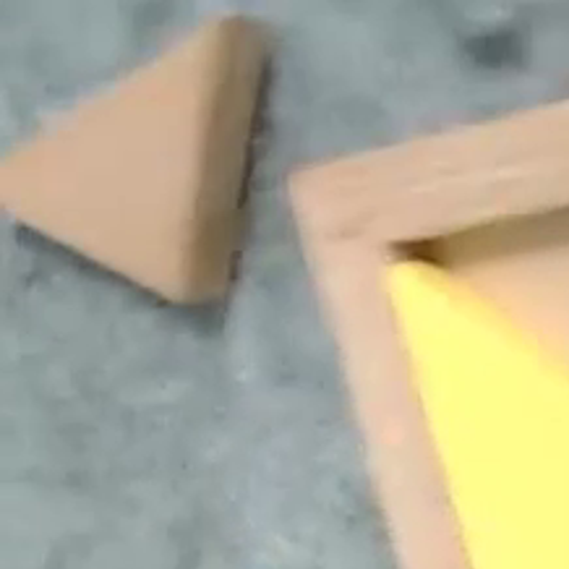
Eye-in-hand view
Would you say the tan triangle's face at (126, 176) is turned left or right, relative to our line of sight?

Left.

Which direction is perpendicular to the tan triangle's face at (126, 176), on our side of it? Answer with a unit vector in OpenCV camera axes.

[-0.67, 0.03, -0.74]

